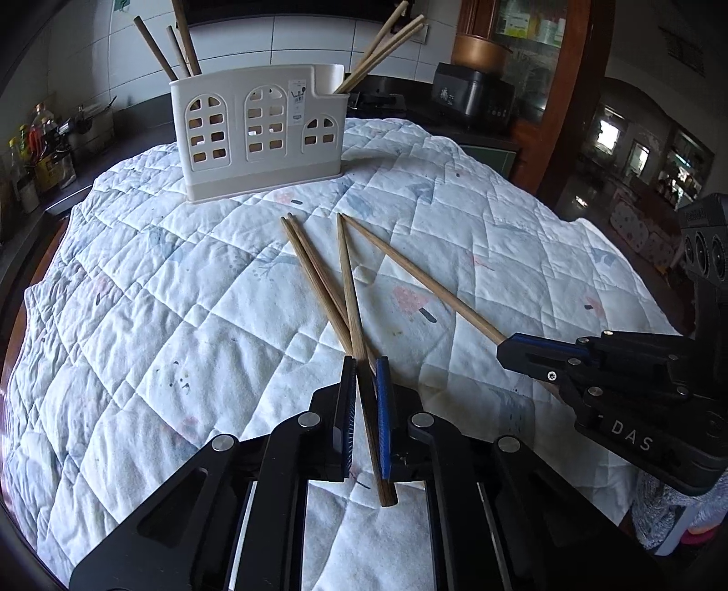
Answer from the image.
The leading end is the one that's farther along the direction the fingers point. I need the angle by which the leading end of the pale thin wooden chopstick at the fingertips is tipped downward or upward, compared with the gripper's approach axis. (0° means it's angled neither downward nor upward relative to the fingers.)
32° up.
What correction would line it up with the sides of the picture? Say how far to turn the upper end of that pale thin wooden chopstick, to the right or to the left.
Turn it 9° right.
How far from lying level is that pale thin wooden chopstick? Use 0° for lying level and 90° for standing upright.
0°.
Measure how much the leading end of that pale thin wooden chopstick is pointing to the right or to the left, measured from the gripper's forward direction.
10° left.
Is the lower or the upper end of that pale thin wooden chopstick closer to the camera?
Lower.
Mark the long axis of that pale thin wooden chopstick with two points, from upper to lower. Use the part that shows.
column 338, row 214 and column 385, row 507
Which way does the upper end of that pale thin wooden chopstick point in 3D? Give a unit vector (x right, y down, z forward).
(-0.14, -0.74, 0.66)
